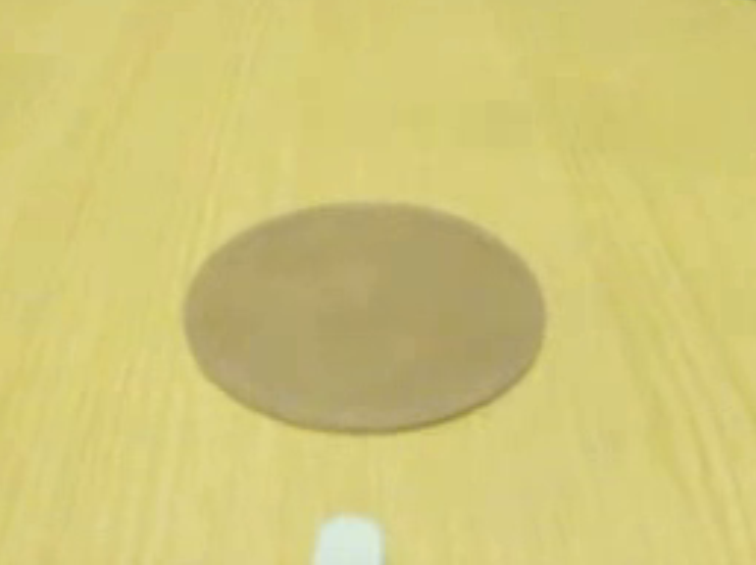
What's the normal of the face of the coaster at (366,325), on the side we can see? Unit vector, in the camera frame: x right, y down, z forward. (0.03, -0.78, -0.62)
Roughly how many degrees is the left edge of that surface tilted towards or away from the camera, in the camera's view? 2° towards
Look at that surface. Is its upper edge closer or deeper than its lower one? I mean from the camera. Deeper
